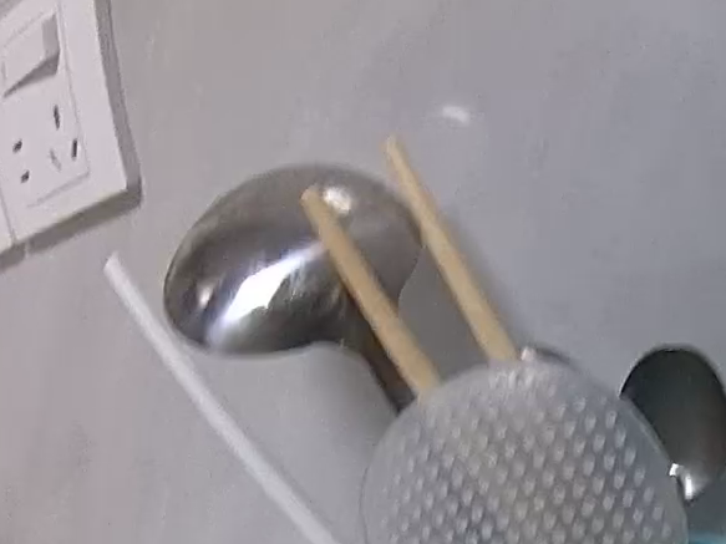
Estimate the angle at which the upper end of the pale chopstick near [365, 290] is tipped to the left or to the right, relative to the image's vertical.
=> left by 31 degrees
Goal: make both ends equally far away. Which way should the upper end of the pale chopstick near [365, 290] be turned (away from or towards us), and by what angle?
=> turn it towards us by 7 degrees
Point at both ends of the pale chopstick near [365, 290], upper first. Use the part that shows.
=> [307, 188] and [428, 391]
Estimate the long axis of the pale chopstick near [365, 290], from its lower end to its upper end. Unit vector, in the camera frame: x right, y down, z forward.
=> (-0.54, -0.83, 0.15)
